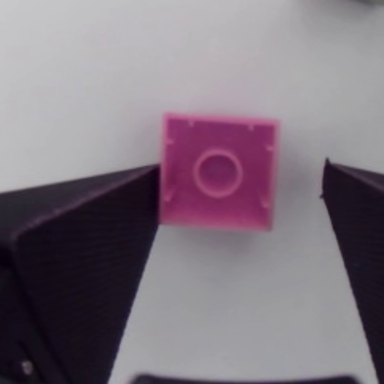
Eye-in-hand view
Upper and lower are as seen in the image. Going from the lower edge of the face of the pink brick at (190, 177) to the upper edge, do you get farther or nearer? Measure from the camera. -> Nearer.
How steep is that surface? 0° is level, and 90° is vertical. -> 2°.
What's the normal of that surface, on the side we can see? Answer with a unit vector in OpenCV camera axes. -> [-0.10, 0.21, -0.97]
